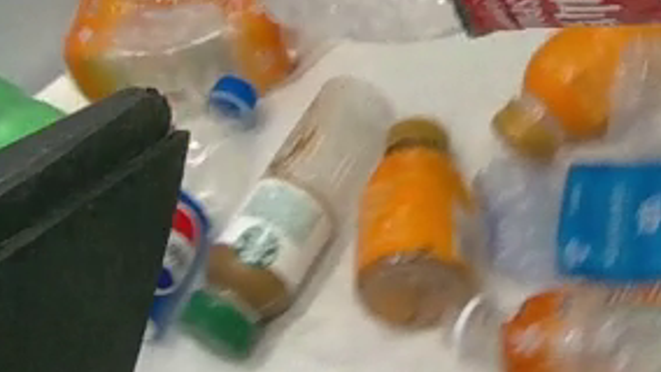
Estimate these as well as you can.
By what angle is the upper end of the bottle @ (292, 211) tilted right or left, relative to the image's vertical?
29° right
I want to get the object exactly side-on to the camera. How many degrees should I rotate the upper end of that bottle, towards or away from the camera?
turn it 21° towards the camera
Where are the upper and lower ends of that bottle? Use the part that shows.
(365, 81) and (213, 351)
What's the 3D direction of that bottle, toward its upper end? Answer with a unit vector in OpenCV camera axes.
x=0.44, y=-0.81, z=0.38
